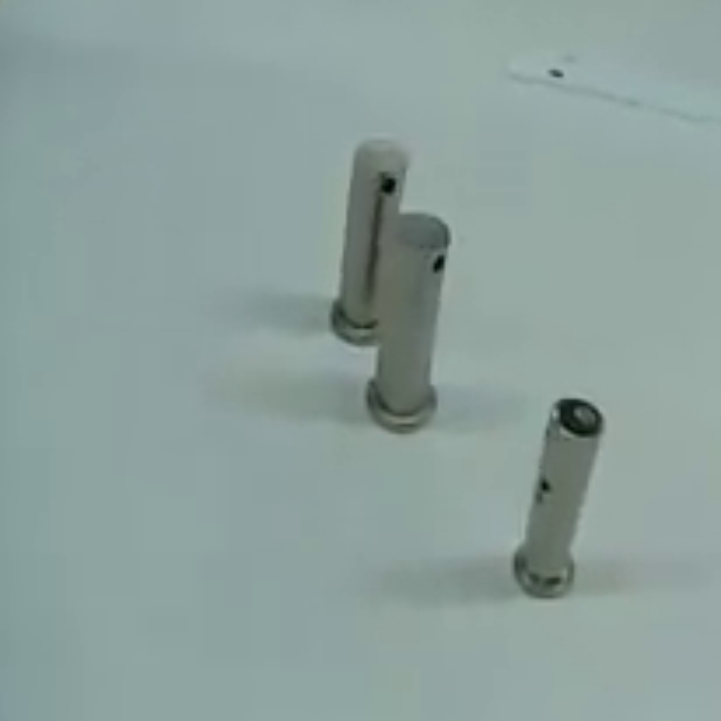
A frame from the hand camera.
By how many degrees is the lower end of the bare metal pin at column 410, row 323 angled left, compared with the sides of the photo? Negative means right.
3
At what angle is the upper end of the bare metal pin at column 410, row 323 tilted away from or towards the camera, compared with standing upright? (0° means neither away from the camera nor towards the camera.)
0 deg
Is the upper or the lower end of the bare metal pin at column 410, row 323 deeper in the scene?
the lower end
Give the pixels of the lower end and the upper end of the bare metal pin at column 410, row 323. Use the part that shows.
column 408, row 432 and column 421, row 214
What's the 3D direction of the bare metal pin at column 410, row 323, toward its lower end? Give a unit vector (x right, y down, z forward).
(0.01, 0.74, 0.67)
